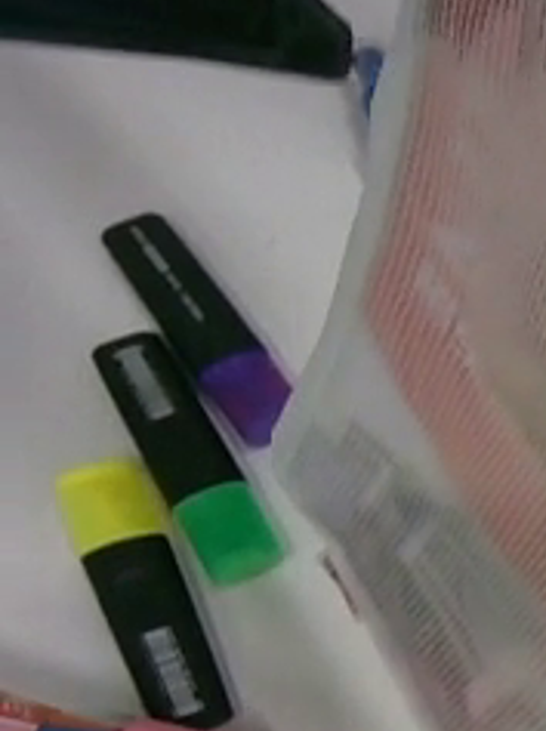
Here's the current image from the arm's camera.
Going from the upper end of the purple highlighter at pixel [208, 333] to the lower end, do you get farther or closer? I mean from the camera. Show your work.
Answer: Ends: lower [281, 436]; upper [127, 220]
Axis, upper to lower (right, down, forward): x=0.45, y=0.73, z=-0.52
Result: Closer.
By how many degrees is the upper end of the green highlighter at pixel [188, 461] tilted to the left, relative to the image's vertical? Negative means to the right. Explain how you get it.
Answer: Ends: upper [115, 340]; lower [256, 574]
Result: 31
